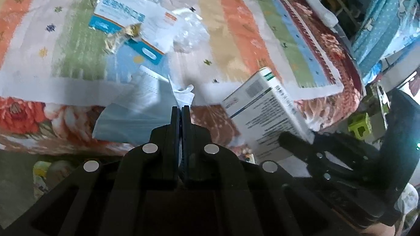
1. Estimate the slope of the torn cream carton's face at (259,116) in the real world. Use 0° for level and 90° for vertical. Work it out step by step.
Normal (right, down, forward): (-0.64, 0.40, -0.65)
Up: (0.45, -0.30, -0.84)
Result: 82 deg
